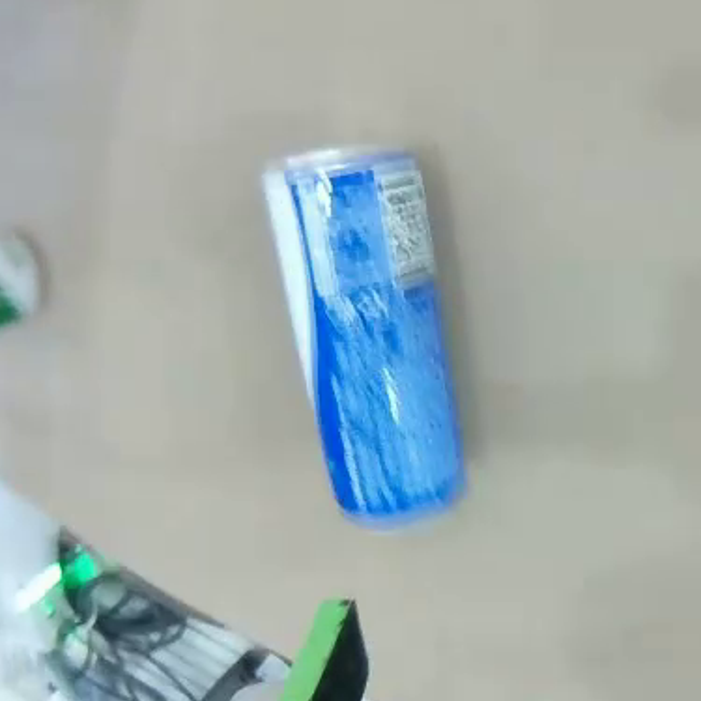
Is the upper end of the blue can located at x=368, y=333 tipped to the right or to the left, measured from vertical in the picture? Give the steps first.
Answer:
Ends: upper x=329, y=148; lower x=413, y=517
Result: left
